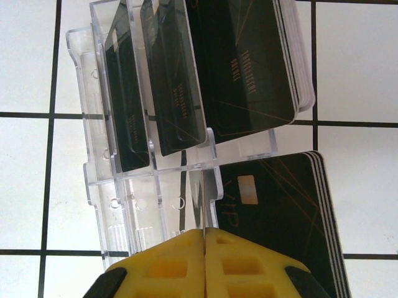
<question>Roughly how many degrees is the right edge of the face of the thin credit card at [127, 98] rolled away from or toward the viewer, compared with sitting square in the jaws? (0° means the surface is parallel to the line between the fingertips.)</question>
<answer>Toward the viewer by 45°.</answer>
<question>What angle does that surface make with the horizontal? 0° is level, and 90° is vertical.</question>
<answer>48°.</answer>
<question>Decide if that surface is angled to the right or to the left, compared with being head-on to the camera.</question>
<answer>To the left.</answer>
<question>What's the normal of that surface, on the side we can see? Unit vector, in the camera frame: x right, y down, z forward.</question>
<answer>[-0.71, 0.07, -0.70]</answer>
